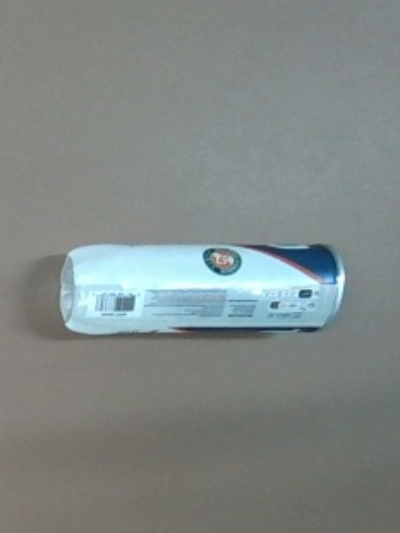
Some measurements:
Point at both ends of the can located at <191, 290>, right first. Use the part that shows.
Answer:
<345, 290> and <58, 289>
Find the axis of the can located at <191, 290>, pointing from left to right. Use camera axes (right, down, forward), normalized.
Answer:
[0.93, 0.04, 0.37]
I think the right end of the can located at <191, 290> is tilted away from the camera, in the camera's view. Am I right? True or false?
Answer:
true
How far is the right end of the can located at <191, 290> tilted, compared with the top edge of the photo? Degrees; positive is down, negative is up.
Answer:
0
